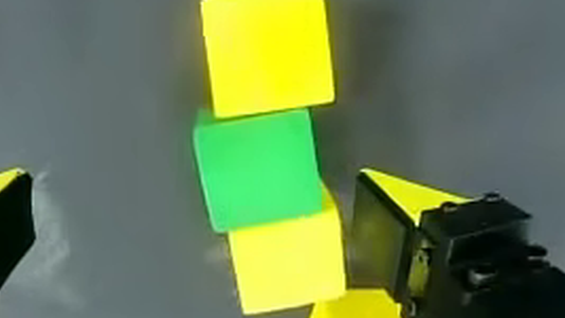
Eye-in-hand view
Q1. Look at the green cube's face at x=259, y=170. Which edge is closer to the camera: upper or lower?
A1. The upper edge.

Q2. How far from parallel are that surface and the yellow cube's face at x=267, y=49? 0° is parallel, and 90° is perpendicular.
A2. 5°.

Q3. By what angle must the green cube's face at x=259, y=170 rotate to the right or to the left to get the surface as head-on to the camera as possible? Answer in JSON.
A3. {"turn": "left", "degrees": 2}

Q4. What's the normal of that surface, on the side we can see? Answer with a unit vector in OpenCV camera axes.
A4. x=0.08, y=0.30, z=-0.95

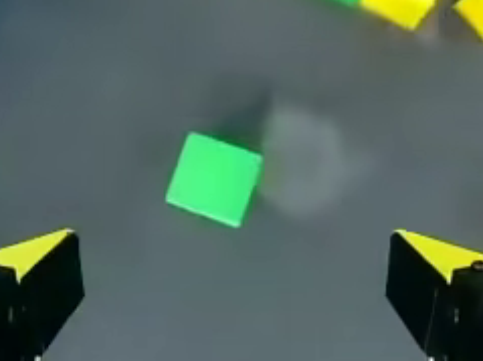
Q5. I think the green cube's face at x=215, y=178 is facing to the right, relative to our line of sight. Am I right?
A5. Nope.

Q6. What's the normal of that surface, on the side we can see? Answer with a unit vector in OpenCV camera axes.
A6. x=-0.09, y=-0.01, z=-1.00

